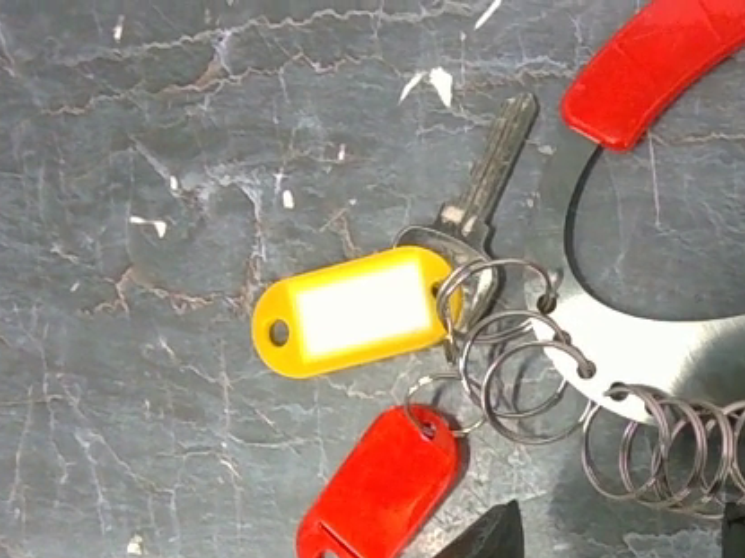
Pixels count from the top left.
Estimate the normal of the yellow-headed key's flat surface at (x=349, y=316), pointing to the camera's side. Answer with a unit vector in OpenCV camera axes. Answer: [-0.48, -0.09, -0.87]
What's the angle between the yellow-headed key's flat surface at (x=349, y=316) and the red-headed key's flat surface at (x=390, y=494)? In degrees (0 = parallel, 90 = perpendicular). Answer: 2°
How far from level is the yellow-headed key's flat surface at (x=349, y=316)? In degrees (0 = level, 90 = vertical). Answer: 4°
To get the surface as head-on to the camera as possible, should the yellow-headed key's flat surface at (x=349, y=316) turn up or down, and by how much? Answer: Turn it down by 3°
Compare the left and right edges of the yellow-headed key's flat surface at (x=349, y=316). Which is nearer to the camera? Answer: Right
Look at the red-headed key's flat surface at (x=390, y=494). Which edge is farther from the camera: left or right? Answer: Left
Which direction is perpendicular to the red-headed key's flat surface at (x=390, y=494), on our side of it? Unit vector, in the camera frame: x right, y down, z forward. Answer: [-0.45, -0.12, -0.89]
